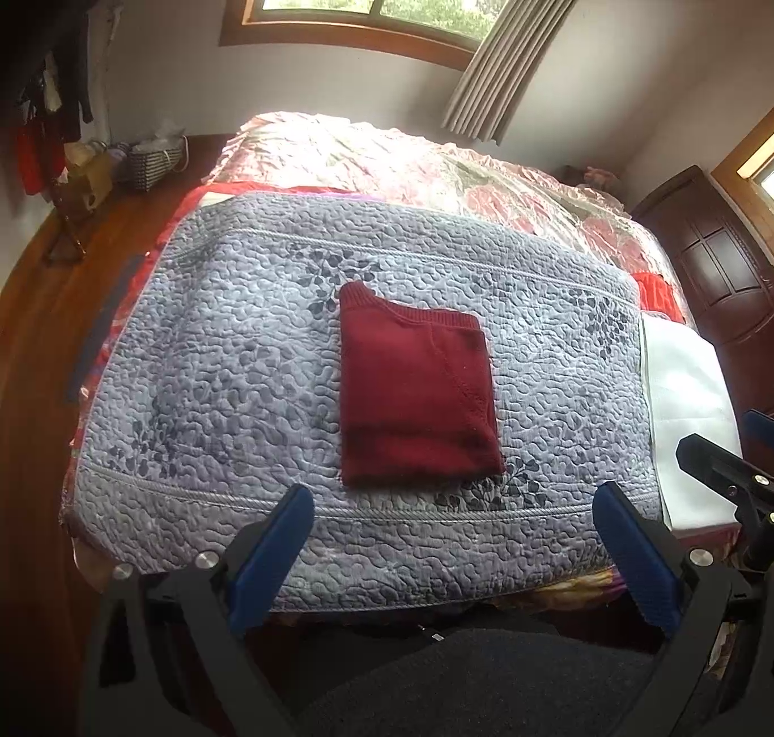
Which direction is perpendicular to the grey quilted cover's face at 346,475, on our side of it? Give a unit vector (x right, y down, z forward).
x=0.20, y=-0.33, z=-0.92
